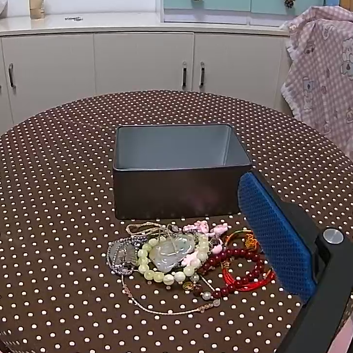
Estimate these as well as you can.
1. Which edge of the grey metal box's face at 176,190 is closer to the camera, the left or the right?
Left.
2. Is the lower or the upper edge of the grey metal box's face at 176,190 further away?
Lower.
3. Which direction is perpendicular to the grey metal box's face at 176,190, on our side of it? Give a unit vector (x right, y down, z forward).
(0.11, 0.60, -0.79)
